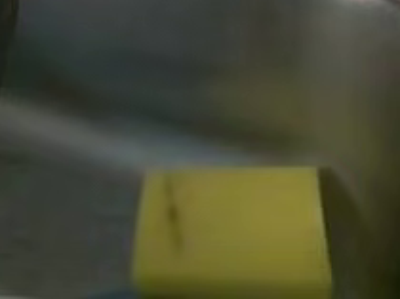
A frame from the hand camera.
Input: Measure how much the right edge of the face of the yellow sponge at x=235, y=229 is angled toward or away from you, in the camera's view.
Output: 2° toward me
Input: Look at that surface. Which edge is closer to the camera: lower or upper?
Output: the lower edge
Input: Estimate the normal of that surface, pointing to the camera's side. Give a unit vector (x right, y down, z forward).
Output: x=-0.05, y=-0.65, z=-0.76
